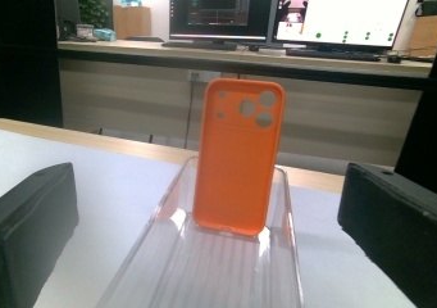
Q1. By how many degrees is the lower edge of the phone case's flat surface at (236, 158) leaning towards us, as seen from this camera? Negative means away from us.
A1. -9

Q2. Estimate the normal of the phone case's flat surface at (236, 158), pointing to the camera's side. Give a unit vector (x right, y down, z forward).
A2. (-0.14, 0.14, -0.98)

